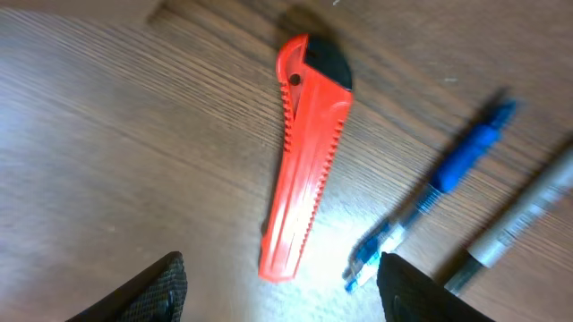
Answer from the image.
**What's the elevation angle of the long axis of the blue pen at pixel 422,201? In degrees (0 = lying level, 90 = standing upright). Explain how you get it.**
Ends: upper 516,101; lower 341,285
Axis, lower to upper (right, down, forward): (0.52, -0.77, -0.36)
Up: (0.01, 0.37, -0.93)
Result: 3°

